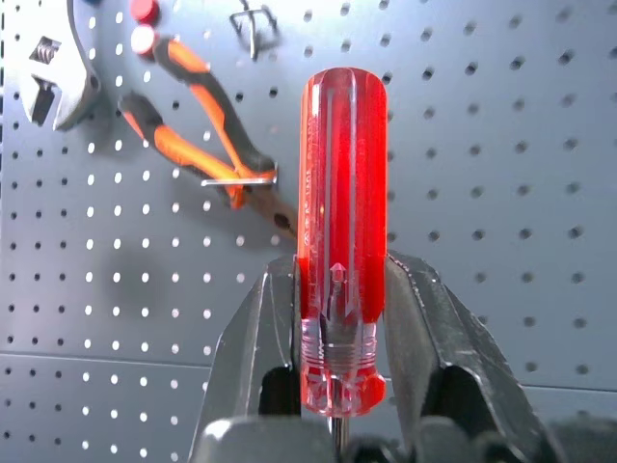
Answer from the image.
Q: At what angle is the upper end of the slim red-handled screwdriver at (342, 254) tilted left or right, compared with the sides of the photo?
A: Right by 1 degree.
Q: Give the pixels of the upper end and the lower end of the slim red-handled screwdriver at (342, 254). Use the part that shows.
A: (343, 67) and (339, 450)
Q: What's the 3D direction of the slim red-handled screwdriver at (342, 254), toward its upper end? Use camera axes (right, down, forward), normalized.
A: (0.01, -1.00, 0.02)
